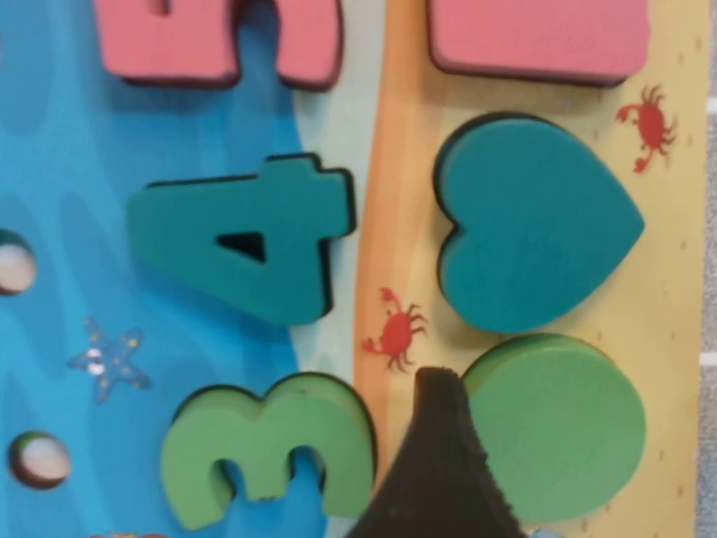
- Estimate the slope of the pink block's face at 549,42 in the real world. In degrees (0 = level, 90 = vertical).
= 2 deg.
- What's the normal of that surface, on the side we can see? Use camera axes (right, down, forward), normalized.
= [-0.04, 0.20, -0.98]
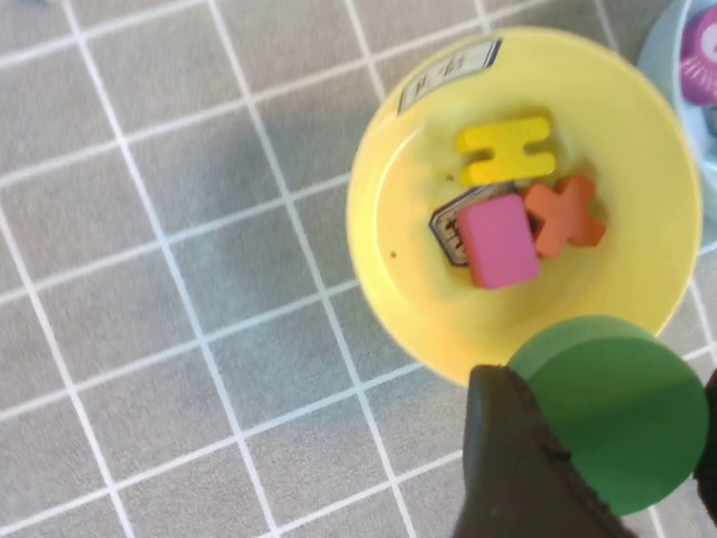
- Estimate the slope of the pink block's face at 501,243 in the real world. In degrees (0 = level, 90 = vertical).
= 3 deg.
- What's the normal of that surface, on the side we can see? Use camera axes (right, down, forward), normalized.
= [0.06, -0.01, -1.00]
